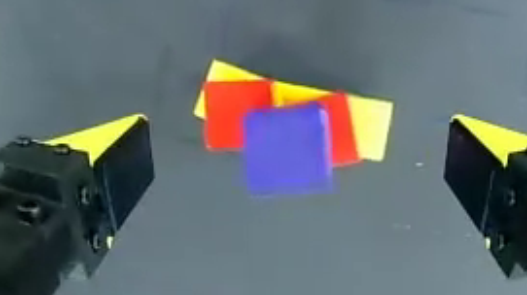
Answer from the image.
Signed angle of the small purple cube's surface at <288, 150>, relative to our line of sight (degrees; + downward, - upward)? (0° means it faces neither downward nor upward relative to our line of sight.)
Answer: 6
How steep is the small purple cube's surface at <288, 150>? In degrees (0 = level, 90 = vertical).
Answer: 7 degrees
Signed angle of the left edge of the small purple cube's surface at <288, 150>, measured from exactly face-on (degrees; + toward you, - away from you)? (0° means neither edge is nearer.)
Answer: -8
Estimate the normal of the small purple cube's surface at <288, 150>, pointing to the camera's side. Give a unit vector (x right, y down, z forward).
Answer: [-0.19, 0.09, -0.98]
